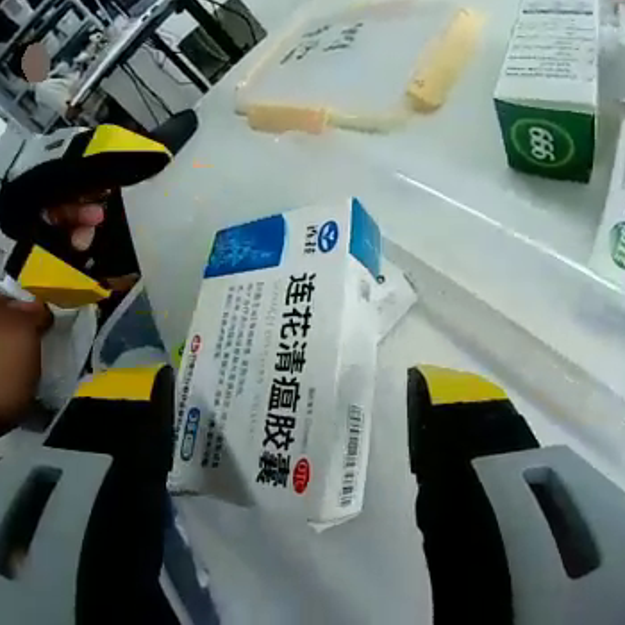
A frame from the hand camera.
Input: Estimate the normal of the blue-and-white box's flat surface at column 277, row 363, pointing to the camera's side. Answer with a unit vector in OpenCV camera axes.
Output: [-0.50, -0.37, -0.79]
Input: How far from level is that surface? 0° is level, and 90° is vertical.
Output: 1°
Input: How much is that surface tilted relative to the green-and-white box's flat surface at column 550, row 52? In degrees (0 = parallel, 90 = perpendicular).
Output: 1°
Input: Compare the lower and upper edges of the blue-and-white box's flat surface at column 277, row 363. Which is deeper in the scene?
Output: the upper edge
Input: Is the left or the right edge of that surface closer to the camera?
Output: the right edge
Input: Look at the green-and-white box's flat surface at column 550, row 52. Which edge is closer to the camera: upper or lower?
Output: the lower edge
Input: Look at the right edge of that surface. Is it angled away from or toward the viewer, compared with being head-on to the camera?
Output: toward the viewer
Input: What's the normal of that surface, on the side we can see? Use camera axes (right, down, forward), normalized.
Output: [-0.50, -0.35, -0.79]
